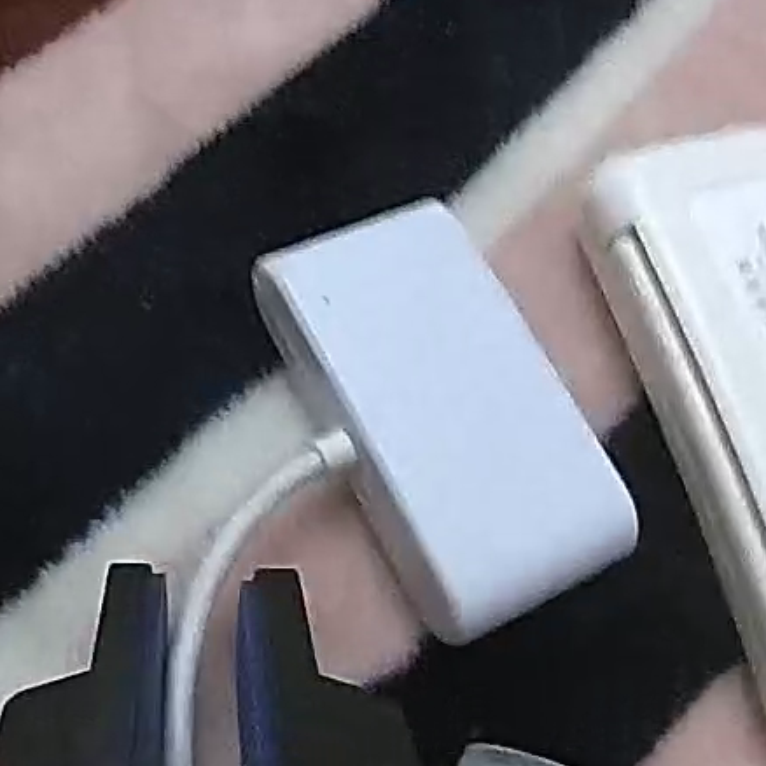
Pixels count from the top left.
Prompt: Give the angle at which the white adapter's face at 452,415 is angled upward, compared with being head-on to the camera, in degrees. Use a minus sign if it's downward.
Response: 23

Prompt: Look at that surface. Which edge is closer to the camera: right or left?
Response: left

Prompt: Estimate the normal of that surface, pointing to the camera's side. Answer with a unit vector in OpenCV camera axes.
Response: [0.12, -0.41, -0.90]

